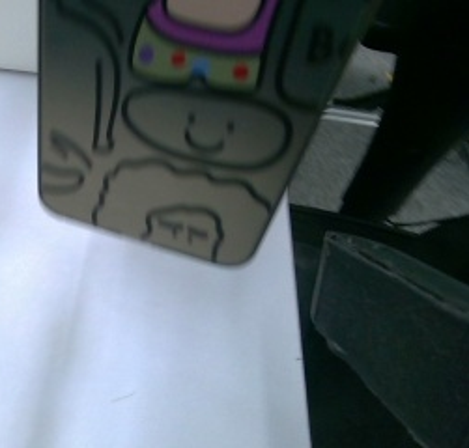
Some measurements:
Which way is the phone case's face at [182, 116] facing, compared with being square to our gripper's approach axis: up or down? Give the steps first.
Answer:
Normal (right, down, forward): [-0.07, 0.56, -0.83]
Fingers: [-0.34, -0.32, 0.89]
Result: down
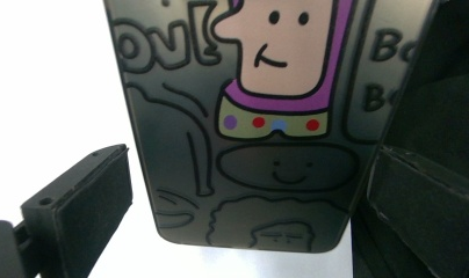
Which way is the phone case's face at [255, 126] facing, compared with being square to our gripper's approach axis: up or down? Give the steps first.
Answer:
Normal (right, down, forward): [-0.04, 0.48, -0.88]
Fingers: [-0.04, -0.32, 0.95]
Result: down
